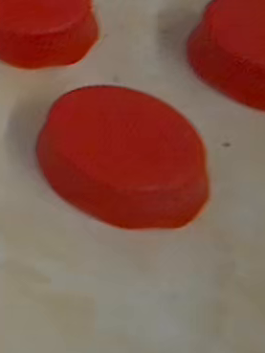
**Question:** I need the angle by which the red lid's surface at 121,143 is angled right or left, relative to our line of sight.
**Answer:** 8° right.

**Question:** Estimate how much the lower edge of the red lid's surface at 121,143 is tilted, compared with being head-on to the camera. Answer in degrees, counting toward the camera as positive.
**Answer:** 34

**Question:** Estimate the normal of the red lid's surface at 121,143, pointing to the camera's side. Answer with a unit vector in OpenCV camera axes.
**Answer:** (0.13, -0.53, -0.84)

